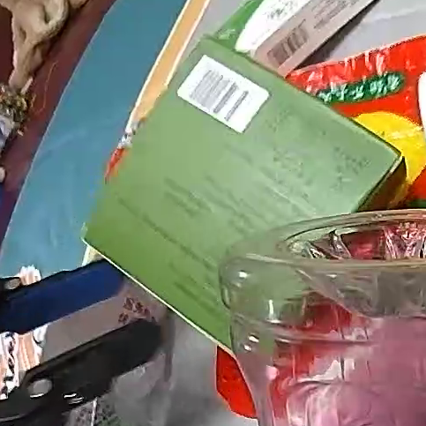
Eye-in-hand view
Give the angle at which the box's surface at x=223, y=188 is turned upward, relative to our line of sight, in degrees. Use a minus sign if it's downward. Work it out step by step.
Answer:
Normal (right, down, forward): x=-0.48, y=-0.07, z=-0.87
Result: 8
